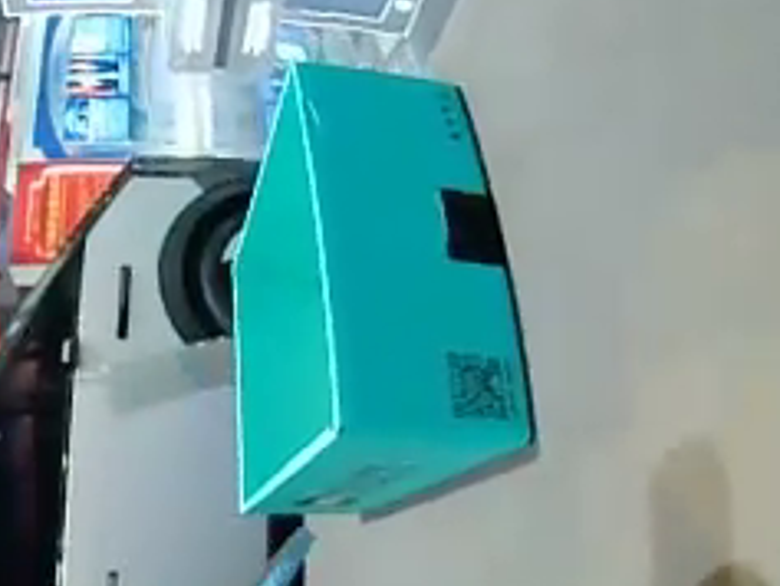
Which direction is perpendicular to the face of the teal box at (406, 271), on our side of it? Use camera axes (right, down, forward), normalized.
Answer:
(0.36, -0.42, -0.83)
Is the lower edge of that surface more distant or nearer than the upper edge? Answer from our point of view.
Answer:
Nearer.
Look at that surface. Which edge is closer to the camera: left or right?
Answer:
Left.
